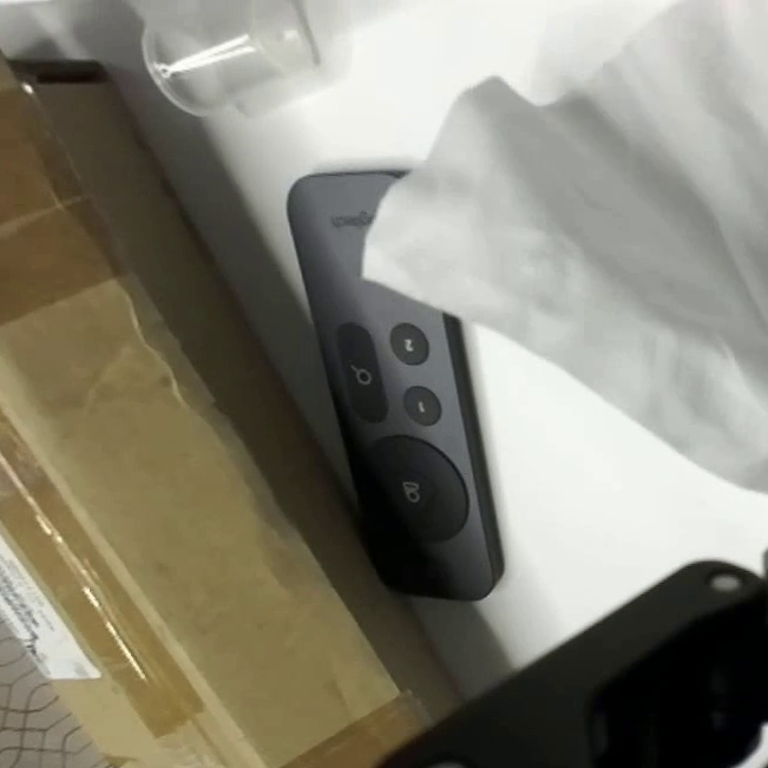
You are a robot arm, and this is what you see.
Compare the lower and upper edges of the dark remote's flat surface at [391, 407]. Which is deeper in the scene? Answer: lower
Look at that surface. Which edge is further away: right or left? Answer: left
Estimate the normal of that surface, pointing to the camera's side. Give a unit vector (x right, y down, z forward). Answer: (-0.55, 0.34, -0.77)
